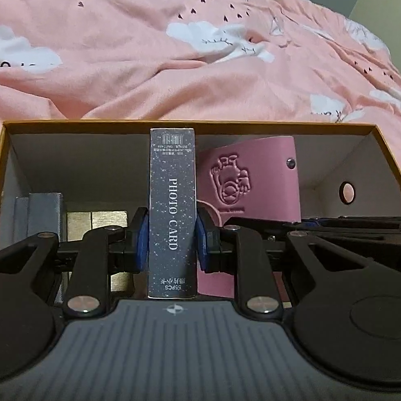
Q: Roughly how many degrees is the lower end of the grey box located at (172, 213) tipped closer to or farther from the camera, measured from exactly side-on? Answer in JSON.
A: {"direction": "closer", "degrees": 14}
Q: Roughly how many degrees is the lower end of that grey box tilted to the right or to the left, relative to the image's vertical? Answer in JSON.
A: {"direction": "left", "degrees": 2}
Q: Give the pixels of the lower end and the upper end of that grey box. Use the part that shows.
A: (169, 298) and (175, 128)
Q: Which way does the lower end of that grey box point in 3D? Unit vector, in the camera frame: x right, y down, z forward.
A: [0.00, 0.97, -0.26]
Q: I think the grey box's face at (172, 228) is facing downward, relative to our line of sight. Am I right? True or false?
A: False.
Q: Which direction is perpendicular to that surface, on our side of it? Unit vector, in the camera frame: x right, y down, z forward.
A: [0.12, -0.26, -0.96]
